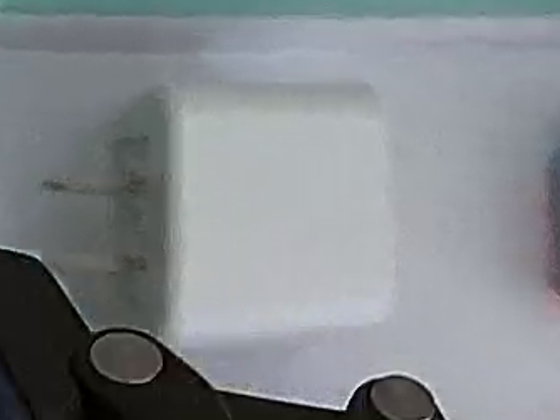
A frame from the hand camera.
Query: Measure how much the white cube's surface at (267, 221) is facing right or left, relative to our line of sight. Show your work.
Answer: Normal (right, down, forward): (0.54, -0.10, -0.84)
Result: Right by 32°.
